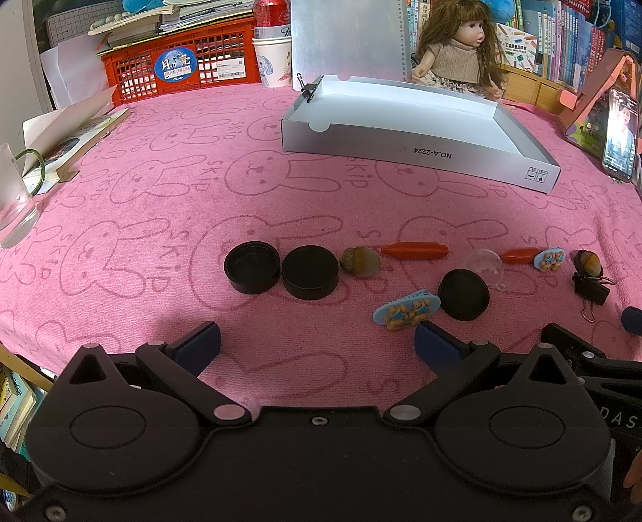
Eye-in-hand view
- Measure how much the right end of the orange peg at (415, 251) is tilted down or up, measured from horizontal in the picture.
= 1° down.
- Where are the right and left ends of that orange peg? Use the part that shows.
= (448, 251) and (381, 250)
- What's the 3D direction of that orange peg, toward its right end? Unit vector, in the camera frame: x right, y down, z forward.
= [1.00, 0.02, -0.02]
